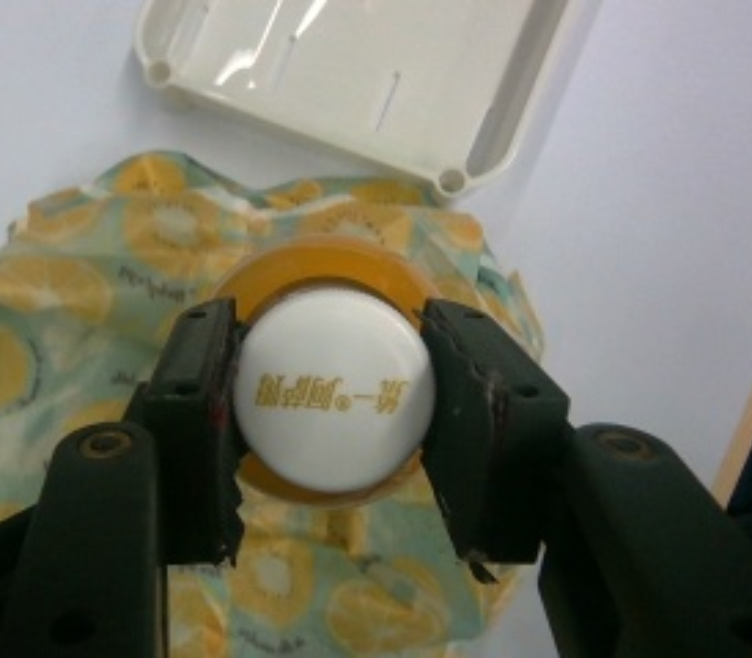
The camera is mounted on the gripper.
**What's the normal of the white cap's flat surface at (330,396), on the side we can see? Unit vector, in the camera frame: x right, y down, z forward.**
(0.13, 0.07, -0.99)

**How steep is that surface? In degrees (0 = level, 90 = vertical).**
7°

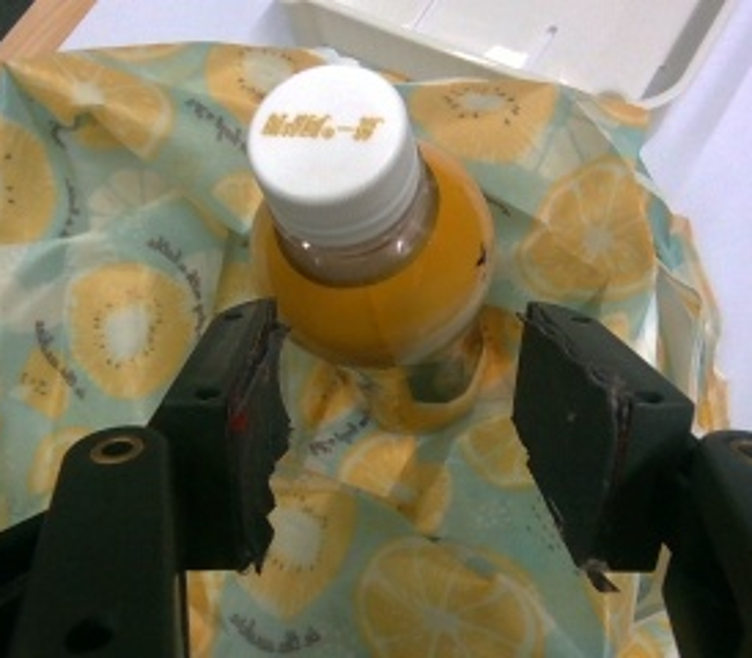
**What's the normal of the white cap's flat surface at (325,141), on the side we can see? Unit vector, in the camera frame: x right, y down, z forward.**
(-0.15, -0.26, -0.95)

